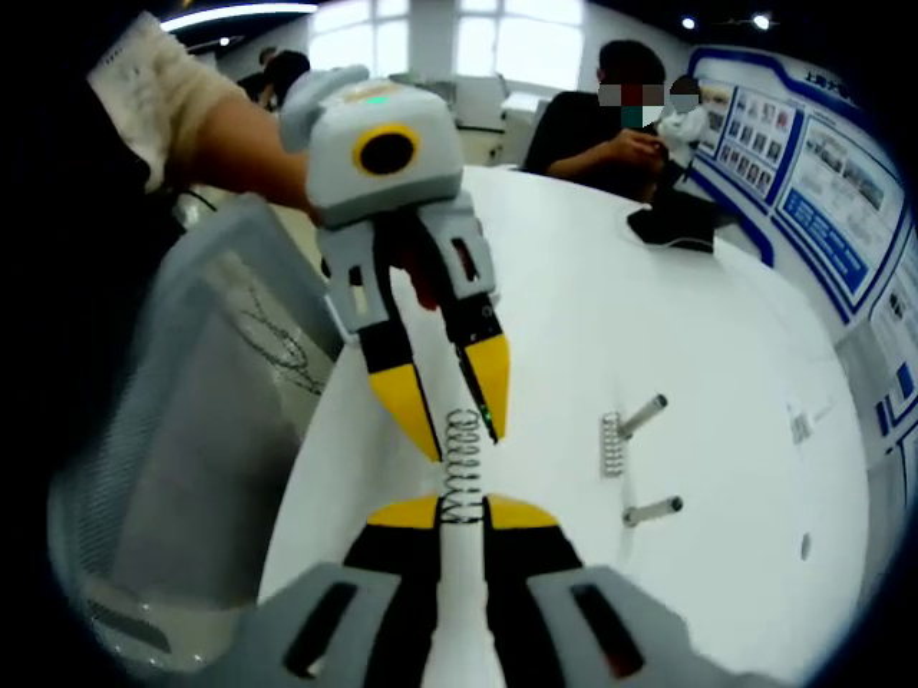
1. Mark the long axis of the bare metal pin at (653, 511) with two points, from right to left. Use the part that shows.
(683, 501) and (623, 519)
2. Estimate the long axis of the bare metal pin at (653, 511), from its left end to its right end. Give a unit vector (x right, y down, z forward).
[0.04, -0.61, -0.79]
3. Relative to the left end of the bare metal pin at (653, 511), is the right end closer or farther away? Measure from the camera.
Closer.
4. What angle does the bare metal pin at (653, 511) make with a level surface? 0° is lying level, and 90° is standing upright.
90°.
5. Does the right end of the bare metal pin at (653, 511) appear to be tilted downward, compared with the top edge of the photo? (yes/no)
No.
